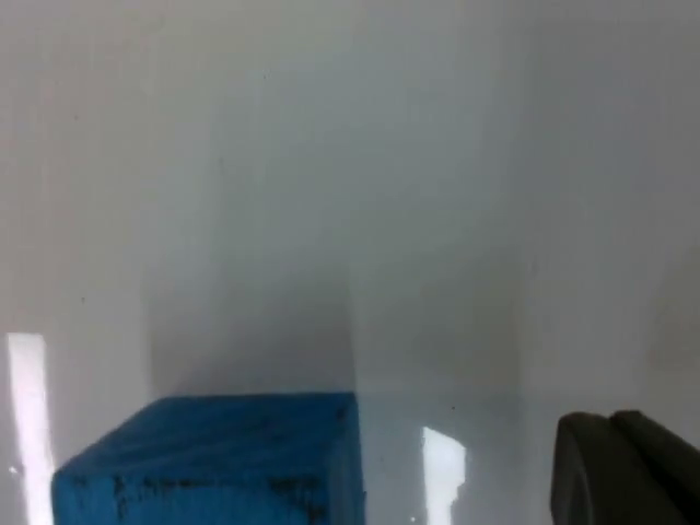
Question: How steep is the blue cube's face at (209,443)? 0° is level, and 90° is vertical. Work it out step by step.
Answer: Normal (right, down, forward): (-0.05, -1.00, -0.07)
Up: (-0.15, 0.06, -0.99)
Result: 89°

